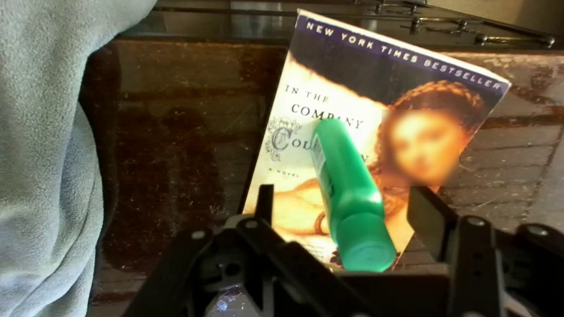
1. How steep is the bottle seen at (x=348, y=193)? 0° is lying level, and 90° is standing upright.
82 deg
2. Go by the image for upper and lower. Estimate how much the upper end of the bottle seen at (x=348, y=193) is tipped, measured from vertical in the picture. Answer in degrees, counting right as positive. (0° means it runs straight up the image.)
-18
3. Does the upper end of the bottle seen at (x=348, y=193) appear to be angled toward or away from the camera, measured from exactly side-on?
away from the camera
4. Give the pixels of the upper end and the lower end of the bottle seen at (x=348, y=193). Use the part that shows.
(x=324, y=119) and (x=374, y=274)
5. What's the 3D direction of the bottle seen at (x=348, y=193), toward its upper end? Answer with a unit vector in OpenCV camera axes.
(-0.07, -0.62, 0.79)
